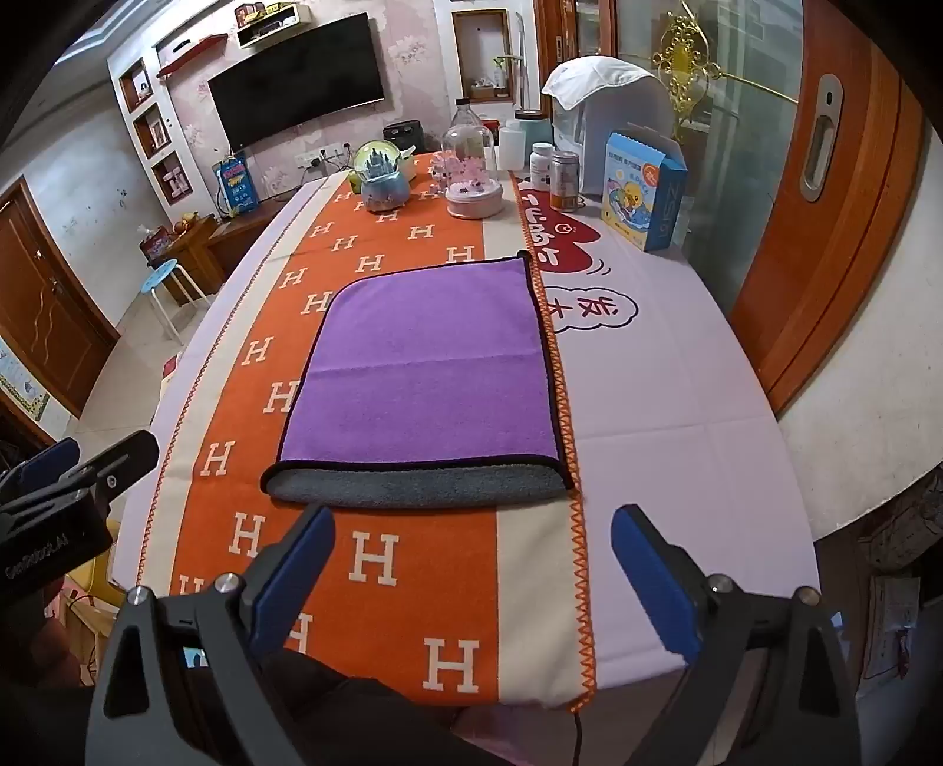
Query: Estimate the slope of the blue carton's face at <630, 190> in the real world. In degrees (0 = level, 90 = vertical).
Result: 90°
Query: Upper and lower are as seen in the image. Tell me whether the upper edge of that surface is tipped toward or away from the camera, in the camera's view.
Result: Toward
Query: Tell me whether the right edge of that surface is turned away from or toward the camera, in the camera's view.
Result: Toward
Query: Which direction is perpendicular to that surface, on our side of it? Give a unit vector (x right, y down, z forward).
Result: [-0.92, 0.35, -0.16]
